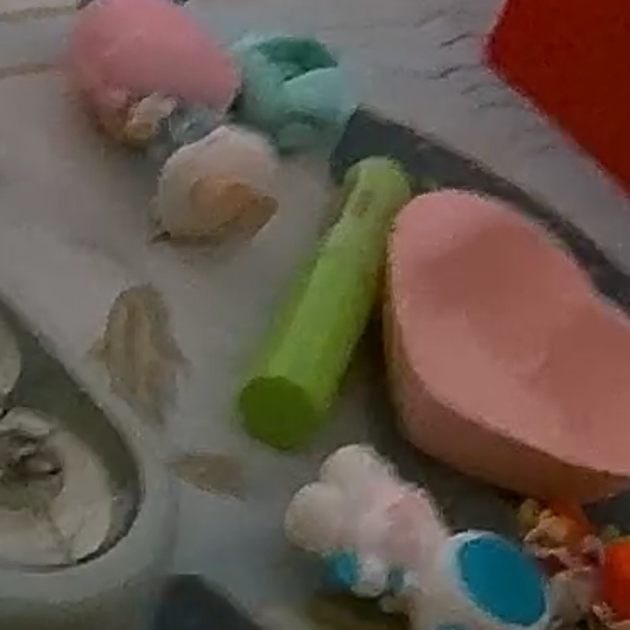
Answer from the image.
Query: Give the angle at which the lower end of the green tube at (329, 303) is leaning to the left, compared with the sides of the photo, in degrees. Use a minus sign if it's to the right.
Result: 23
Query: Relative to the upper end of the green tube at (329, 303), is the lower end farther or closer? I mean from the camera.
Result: Closer
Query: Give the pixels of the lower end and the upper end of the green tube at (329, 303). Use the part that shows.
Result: (265, 447) and (389, 157)
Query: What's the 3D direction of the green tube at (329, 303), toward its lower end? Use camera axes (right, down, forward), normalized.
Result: [-0.27, 0.59, -0.76]
